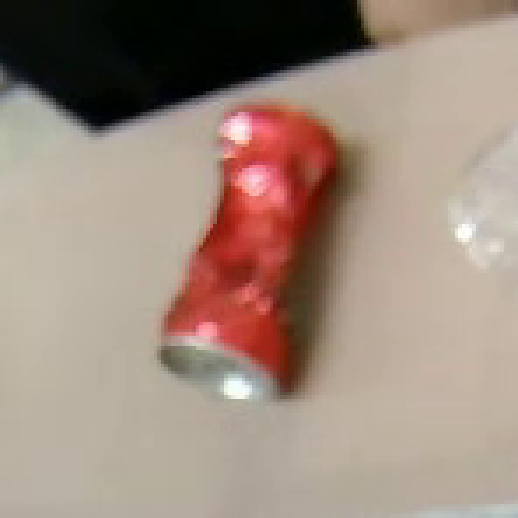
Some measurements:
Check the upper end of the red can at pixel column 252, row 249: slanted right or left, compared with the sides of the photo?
right

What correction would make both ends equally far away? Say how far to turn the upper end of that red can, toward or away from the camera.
turn it 24° toward the camera

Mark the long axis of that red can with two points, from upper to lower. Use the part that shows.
column 287, row 107 and column 215, row 392

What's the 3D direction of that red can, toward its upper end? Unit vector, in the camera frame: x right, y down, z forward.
(0.24, -0.88, 0.40)

